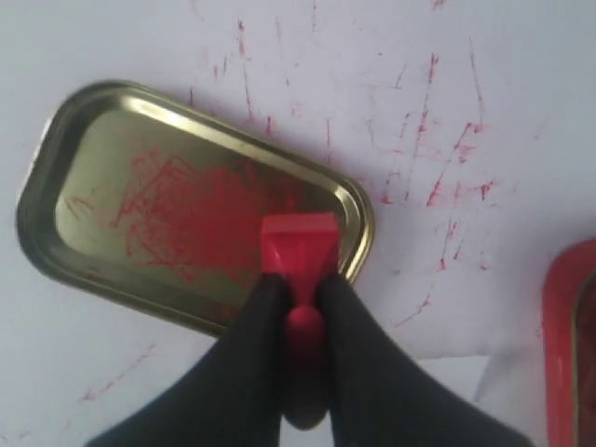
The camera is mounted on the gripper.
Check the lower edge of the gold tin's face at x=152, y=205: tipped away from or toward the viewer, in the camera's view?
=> away
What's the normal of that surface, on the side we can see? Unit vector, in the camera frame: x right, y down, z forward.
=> [0.09, 0.20, -0.97]
